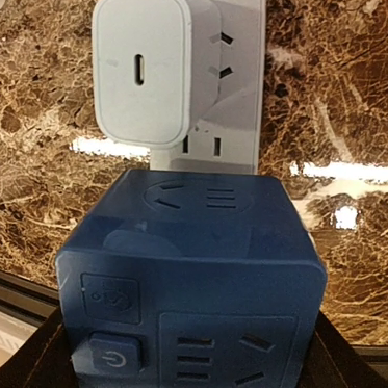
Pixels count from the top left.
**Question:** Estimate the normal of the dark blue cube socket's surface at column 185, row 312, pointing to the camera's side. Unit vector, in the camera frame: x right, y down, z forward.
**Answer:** (-0.05, 0.32, -0.94)

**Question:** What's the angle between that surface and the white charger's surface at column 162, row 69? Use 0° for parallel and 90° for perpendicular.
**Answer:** 14 deg

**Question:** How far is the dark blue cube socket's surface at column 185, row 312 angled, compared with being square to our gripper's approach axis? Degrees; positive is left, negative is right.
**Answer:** 4

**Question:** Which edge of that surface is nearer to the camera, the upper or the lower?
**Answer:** upper

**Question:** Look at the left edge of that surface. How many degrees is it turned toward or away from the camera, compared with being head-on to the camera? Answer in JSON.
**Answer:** {"direction": "away", "degrees": 5}

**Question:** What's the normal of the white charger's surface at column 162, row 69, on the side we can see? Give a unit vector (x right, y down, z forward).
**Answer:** (-0.24, 0.46, -0.85)

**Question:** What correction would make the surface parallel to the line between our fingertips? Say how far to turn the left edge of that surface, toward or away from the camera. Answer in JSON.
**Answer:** {"turn": "toward", "degrees": 15}

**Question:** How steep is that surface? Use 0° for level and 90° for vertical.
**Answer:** 1 deg

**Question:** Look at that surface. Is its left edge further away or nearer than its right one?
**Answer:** further away

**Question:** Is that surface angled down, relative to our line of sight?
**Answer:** yes

